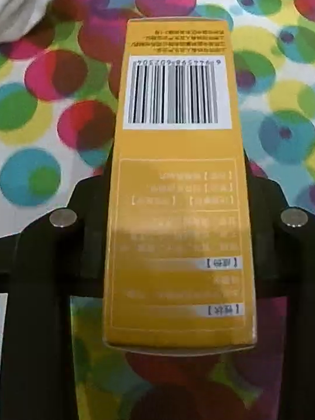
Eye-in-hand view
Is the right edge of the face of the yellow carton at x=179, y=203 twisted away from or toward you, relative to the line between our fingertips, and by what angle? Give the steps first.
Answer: Normal (right, down, forward): (-0.05, -0.25, -0.97)
Line between the fingertips: (1.00, 0.01, -0.05)
Result: 0°
